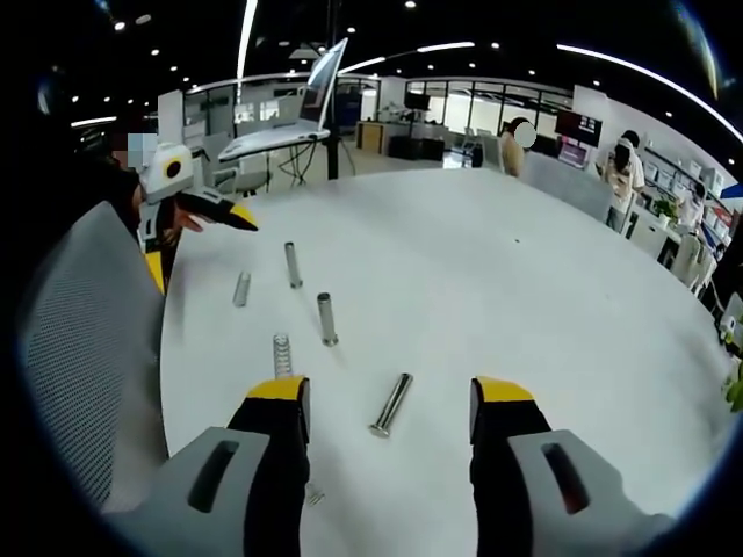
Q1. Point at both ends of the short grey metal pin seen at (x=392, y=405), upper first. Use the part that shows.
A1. (x=407, y=373) and (x=377, y=435)

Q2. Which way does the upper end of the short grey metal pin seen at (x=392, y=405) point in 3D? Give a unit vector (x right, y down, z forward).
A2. (0.44, -0.55, 0.71)

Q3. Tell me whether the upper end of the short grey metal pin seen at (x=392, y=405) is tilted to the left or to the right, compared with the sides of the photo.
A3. to the right

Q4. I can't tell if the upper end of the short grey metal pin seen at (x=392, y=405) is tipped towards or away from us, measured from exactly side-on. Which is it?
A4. away from us

